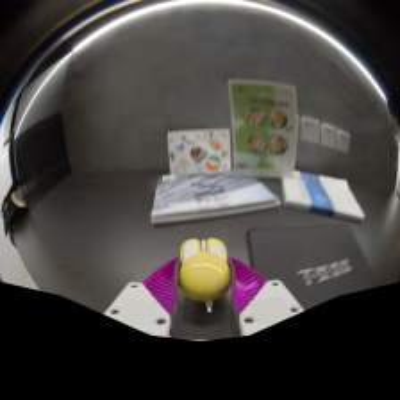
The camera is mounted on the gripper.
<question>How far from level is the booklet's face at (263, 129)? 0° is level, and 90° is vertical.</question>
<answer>90 degrees</answer>
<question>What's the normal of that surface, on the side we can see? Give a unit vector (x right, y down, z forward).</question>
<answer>x=-0.17, y=0.52, z=-0.83</answer>
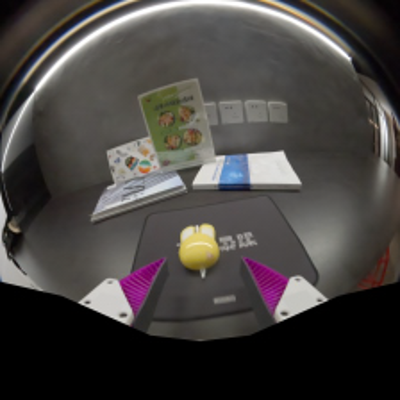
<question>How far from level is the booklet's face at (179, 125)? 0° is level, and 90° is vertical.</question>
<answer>90 degrees</answer>
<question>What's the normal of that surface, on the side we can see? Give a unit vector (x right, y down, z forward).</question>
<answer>x=-0.01, y=0.54, z=-0.84</answer>
